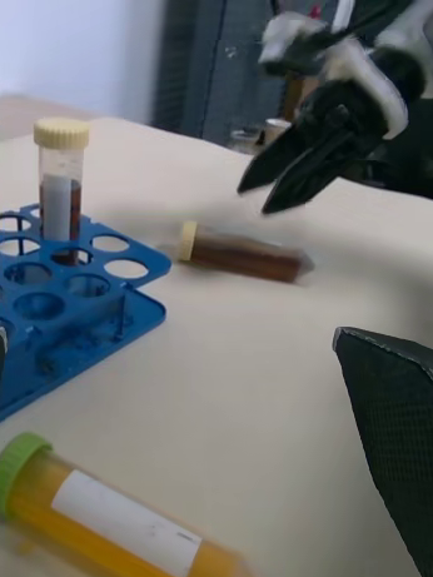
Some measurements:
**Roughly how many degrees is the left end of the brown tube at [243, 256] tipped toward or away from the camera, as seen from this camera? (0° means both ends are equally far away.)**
Toward the camera by 4°

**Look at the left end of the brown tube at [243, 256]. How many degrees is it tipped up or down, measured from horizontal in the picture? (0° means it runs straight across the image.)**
Up by 12°

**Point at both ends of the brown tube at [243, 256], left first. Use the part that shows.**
[179, 243] and [311, 270]

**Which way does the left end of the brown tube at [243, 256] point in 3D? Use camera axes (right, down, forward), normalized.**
[-0.98, -0.22, -0.03]

